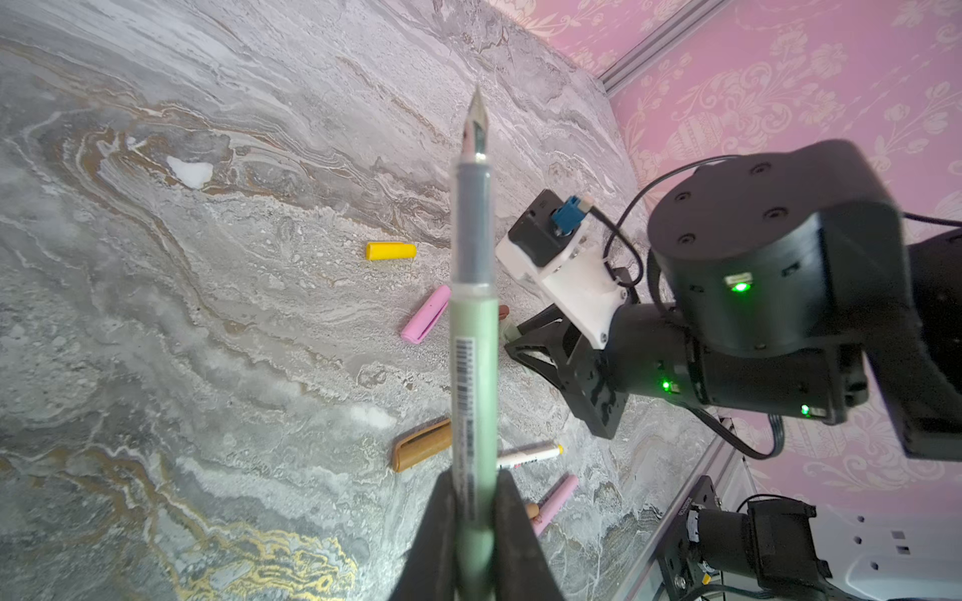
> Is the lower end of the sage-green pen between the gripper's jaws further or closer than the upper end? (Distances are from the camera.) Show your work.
Ends: lower (477, 600); upper (470, 88)
Axis, upper to lower (right, down, forward): x=0.01, y=0.99, z=0.13
Result: further
